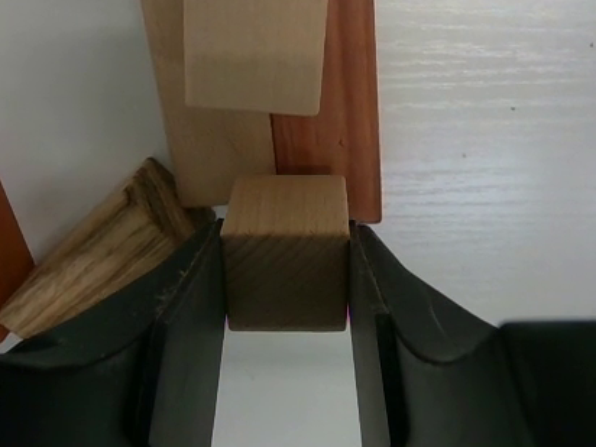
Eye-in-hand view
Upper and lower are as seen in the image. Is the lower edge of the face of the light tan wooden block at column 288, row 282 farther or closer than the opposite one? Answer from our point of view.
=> Farther.
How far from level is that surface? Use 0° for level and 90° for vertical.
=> 4°.
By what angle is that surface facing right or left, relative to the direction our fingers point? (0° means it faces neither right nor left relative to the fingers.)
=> Left by 3°.
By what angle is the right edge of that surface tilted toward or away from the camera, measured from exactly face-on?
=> Toward the camera by 6°.
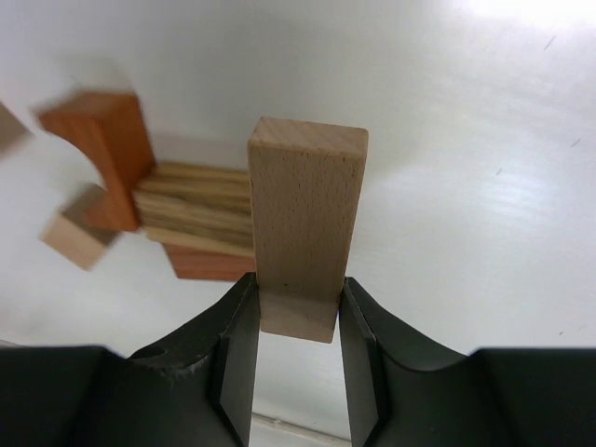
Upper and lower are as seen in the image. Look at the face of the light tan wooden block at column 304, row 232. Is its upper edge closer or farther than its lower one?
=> Closer.
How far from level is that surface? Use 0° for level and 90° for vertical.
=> 6°.
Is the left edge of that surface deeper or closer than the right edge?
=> Deeper.
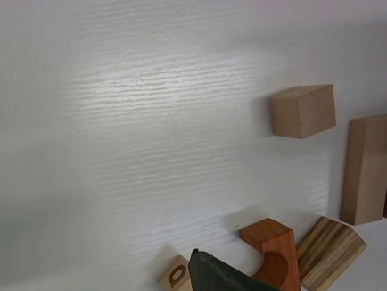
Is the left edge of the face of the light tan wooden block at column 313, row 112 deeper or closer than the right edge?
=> Closer.
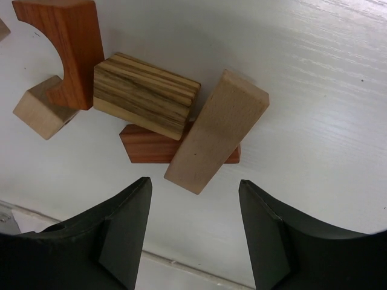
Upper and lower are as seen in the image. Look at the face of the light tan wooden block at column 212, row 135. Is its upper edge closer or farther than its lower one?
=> Closer.
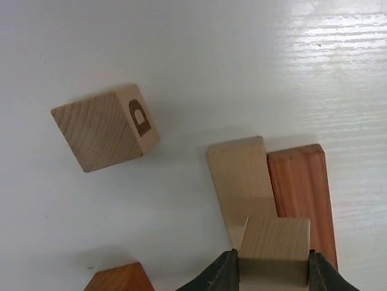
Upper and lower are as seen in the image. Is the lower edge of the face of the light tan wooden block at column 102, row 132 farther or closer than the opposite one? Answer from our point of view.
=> Farther.
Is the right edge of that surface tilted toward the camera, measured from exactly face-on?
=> Yes.
